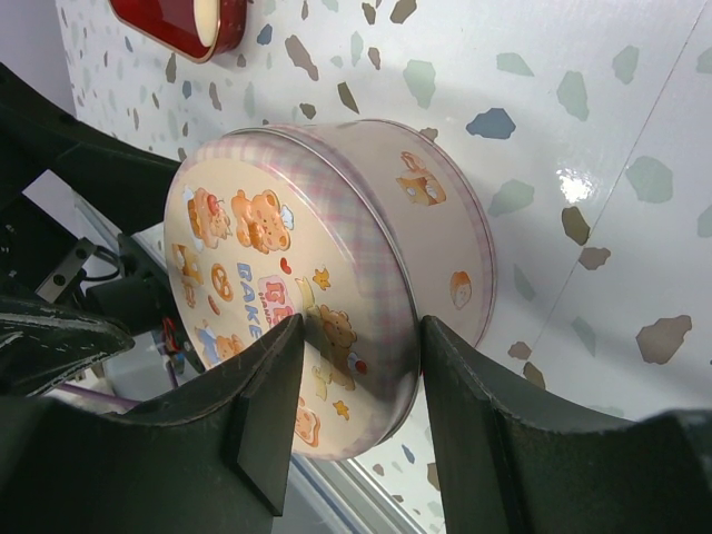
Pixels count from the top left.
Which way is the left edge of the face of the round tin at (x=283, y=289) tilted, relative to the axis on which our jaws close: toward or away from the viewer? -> away
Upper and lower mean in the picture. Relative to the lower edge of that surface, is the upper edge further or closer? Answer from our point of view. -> closer
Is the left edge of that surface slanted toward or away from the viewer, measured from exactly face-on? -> away
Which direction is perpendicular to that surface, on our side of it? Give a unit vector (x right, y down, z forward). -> (-0.64, 0.30, -0.71)
